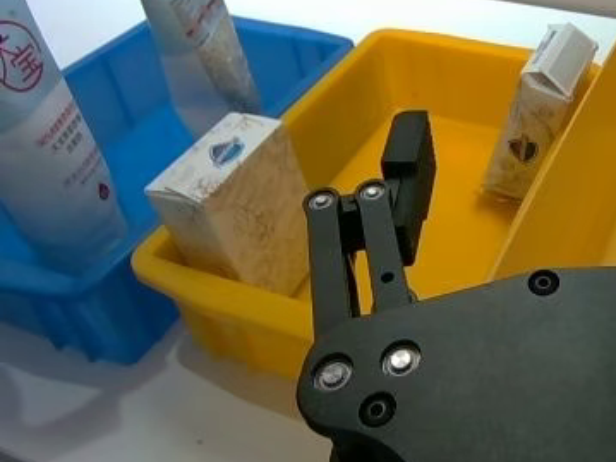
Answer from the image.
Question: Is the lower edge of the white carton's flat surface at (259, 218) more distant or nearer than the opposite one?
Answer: more distant

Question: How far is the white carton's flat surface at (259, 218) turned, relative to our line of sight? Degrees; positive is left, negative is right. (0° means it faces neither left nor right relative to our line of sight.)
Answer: -55

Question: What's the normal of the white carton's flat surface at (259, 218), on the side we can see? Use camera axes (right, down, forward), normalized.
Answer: x=0.82, y=0.29, z=-0.49

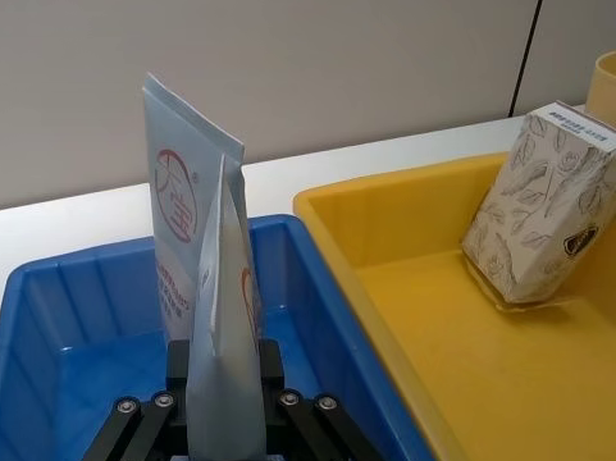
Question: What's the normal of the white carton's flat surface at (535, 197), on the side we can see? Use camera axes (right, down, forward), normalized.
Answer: x=-0.93, y=0.00, z=-0.36

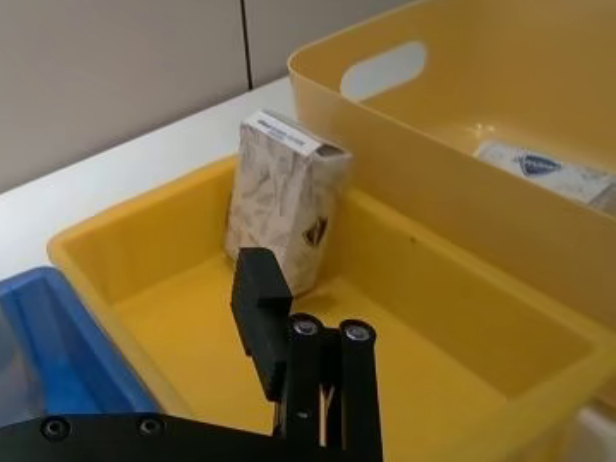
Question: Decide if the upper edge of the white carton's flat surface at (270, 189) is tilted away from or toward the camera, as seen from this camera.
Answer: toward the camera

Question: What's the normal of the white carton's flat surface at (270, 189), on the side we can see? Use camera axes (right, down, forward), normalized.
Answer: x=-0.75, y=0.21, z=-0.63

